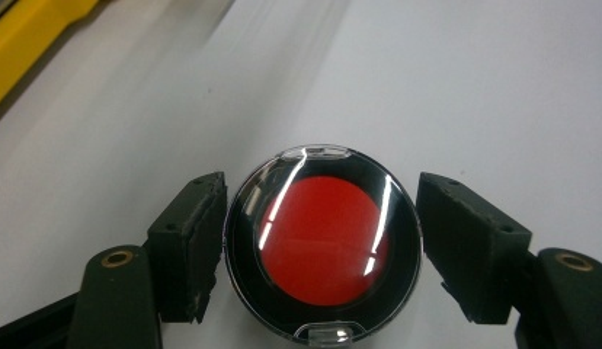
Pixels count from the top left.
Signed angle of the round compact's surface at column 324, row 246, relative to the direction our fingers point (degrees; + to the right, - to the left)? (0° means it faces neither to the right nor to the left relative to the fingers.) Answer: 2
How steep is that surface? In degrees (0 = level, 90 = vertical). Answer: 5 degrees.
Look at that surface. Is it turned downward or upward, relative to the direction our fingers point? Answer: Up.
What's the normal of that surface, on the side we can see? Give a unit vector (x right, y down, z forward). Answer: (0.05, -0.31, -0.95)
